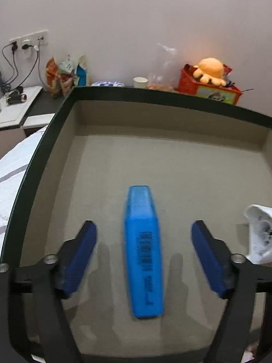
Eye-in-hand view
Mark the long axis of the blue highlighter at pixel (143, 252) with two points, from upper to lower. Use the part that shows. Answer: (139, 185) and (146, 318)
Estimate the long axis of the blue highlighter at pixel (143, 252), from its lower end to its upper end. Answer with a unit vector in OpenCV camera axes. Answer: (-0.03, -0.87, 0.49)
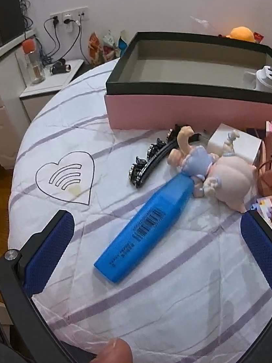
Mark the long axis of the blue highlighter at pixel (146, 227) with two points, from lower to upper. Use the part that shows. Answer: (103, 275) and (188, 176)
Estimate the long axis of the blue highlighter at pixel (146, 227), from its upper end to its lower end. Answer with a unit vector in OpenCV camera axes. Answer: (-0.65, 0.66, -0.38)
